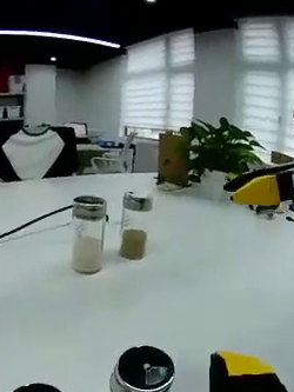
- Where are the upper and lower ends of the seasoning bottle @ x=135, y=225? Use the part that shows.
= x=138, y=192 and x=131, y=258
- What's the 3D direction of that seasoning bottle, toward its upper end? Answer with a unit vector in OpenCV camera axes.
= (0.11, -0.96, -0.24)
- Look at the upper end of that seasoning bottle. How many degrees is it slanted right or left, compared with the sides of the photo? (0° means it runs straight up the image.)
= right by 6°
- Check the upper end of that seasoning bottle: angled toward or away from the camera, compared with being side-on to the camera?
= toward
